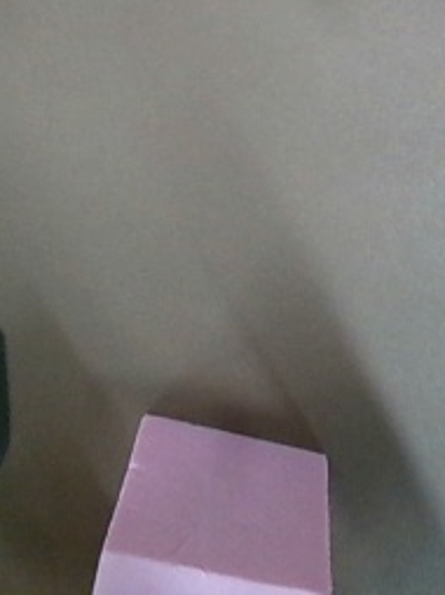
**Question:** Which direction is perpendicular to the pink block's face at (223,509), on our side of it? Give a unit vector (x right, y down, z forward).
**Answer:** x=0.23, y=-0.85, z=-0.48

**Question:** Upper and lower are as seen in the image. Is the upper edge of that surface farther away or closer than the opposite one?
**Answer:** Farther away.

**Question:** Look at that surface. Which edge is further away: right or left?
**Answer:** Right.

